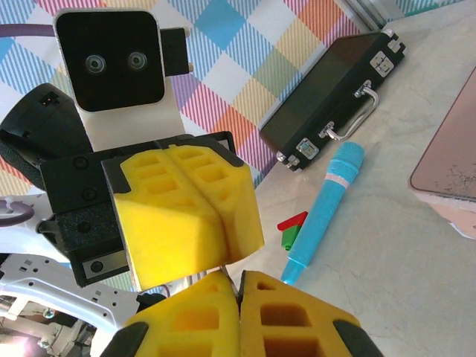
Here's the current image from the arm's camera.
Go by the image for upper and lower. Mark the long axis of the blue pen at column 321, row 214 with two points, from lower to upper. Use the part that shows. column 286, row 283 and column 356, row 143
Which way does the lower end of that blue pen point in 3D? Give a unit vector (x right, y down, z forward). [-0.48, 0.87, -0.14]
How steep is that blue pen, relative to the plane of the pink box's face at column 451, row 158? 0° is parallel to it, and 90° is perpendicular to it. 3°
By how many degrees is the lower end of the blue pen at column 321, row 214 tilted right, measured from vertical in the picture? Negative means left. -26
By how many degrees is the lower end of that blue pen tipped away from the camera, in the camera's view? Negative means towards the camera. -10
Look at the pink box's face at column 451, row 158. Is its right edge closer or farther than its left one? closer
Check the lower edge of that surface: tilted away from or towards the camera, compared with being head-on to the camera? towards
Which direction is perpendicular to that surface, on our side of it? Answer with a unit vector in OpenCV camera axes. [-0.76, -0.54, -0.36]
